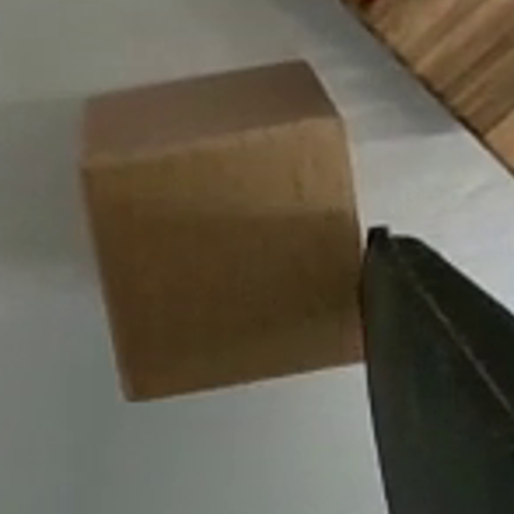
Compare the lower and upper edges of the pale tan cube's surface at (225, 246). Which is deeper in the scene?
Lower.
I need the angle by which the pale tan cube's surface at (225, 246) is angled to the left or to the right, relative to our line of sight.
Right by 5°.
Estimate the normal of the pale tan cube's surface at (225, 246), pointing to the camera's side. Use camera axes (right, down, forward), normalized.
[0.10, 0.42, -0.90]
